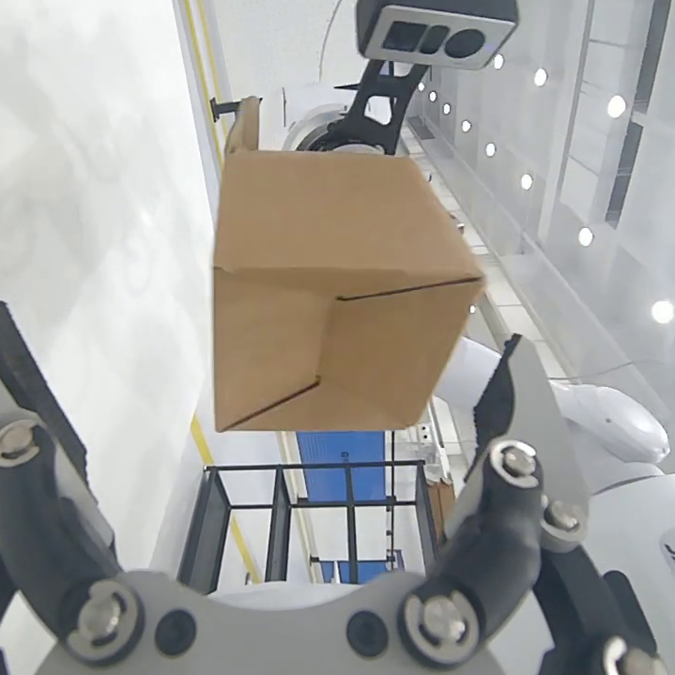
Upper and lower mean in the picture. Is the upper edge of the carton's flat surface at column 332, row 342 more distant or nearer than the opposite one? Nearer.
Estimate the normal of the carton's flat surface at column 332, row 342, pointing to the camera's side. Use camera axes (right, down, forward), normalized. [0.09, 0.69, -0.72]
